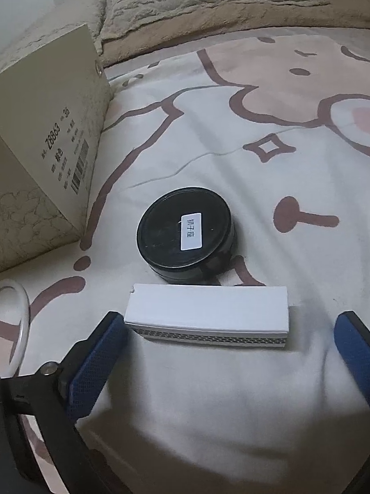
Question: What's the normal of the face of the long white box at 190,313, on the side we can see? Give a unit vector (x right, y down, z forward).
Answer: [-0.31, -0.54, -0.78]

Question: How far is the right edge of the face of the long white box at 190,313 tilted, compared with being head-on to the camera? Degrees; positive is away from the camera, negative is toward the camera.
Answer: -18

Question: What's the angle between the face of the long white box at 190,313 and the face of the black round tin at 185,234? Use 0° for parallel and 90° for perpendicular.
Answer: 4°

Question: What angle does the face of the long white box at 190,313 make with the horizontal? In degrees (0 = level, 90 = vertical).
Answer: 3°

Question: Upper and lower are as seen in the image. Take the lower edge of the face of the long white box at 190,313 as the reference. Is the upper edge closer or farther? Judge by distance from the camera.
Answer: farther

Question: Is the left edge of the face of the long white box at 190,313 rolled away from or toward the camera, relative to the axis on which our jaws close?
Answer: away from the camera

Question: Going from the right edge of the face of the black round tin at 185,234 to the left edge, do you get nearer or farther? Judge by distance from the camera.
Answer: farther

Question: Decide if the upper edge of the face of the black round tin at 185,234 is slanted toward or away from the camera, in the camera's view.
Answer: away from the camera

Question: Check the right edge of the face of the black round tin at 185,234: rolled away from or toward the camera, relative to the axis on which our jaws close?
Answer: toward the camera

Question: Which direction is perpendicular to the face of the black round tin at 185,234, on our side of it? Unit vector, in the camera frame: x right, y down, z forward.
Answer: [-0.31, -0.49, -0.82]

